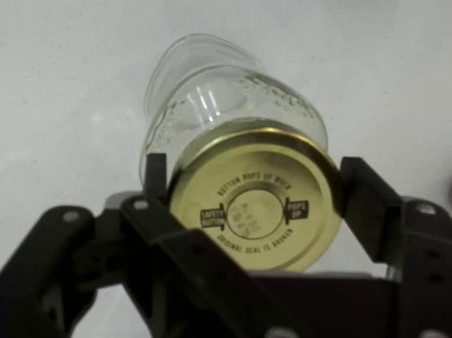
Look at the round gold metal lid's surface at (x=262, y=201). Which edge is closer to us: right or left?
left
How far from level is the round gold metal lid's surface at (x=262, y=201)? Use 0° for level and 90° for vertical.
6°
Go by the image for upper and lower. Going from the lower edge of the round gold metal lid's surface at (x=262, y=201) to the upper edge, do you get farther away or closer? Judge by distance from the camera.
closer
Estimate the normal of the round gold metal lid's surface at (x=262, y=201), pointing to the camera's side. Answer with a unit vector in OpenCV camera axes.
x=0.20, y=0.34, z=-0.92
